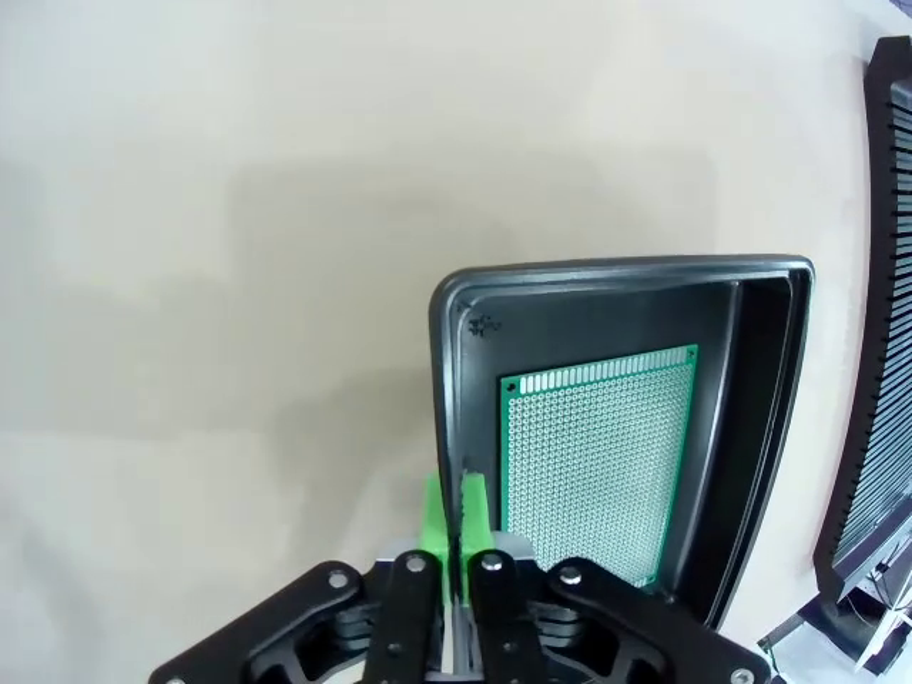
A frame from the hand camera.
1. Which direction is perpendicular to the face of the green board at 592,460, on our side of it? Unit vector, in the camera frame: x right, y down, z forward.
(0.30, 0.30, -0.91)
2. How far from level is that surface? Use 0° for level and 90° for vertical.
3°
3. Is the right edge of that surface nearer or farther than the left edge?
farther
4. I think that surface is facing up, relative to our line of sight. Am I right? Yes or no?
no
